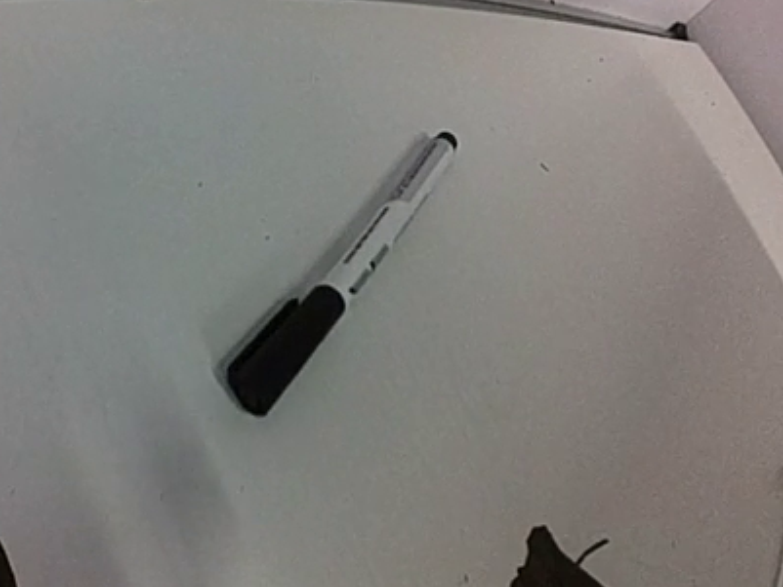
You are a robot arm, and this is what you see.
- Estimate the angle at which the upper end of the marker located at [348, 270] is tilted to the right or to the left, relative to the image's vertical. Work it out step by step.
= Ends: upper [456, 136]; lower [237, 402]
Result: 39 degrees right
